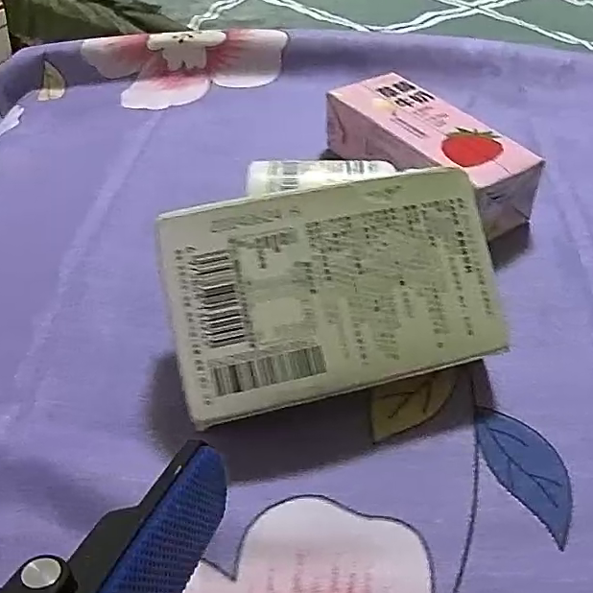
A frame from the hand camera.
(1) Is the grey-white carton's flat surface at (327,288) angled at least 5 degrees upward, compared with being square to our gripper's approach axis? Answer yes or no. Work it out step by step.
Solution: Normal (right, down, forward): (0.08, -0.17, -0.98)
Fingers: (0.24, -0.28, 0.93)
Result: Yes
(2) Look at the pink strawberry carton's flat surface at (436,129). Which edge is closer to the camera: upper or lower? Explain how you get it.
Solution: Normal (right, down, forward): (-0.10, -0.70, -0.71)
Result: The lower edge
